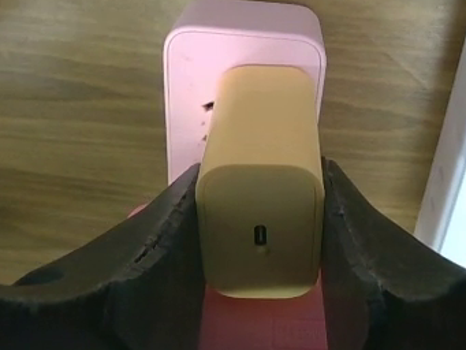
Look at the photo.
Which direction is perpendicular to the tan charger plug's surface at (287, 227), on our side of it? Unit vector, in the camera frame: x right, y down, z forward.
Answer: (-0.08, 0.57, -0.82)
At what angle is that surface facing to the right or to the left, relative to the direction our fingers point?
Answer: 0 degrees
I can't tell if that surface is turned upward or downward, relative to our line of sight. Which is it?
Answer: Down
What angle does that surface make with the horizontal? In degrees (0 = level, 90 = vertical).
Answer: 7 degrees
